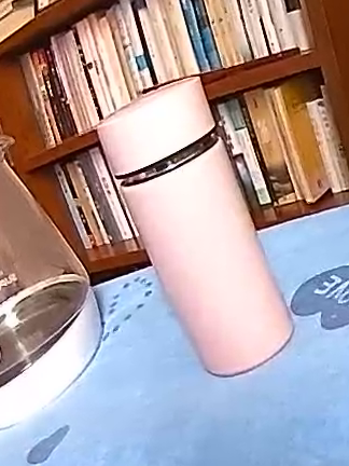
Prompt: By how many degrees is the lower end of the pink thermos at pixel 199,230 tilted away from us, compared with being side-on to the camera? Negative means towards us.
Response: 17

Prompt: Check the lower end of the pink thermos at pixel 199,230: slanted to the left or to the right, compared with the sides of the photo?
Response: right

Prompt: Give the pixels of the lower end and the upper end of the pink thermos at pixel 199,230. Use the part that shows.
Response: 257,367 and 151,90

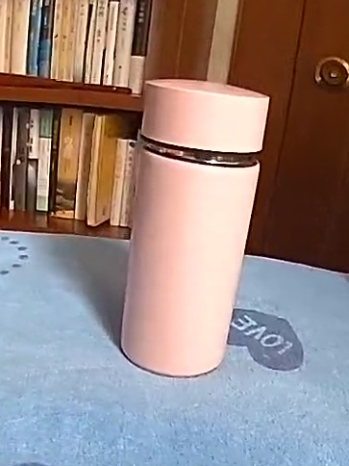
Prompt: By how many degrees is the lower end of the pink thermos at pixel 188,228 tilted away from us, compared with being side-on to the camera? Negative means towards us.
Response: 19

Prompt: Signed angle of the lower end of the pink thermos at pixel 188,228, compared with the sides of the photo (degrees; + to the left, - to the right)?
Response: 7

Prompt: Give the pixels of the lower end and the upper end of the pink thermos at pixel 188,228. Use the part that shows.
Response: 171,377 and 205,81

